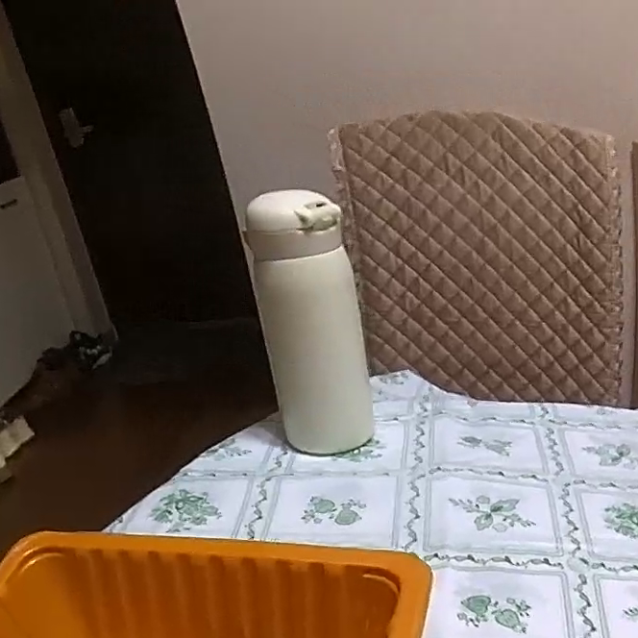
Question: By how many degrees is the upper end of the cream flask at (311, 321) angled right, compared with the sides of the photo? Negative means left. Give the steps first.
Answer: Ends: upper (286, 189); lower (332, 455)
Result: -10

